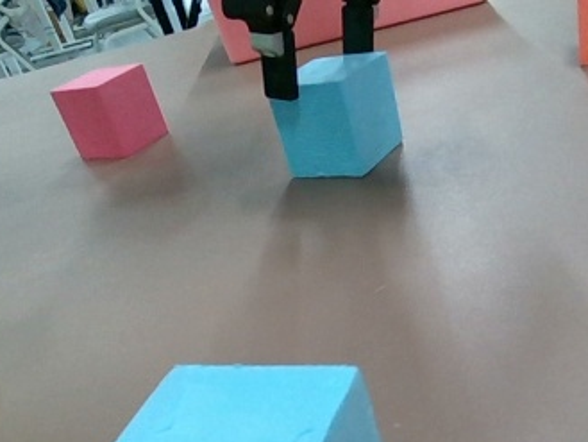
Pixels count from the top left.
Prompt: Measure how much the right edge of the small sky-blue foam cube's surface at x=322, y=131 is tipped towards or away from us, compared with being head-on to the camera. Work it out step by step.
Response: Normal (right, down, forward): x=-0.52, y=0.48, z=-0.71
Result: Towards us by 32°.

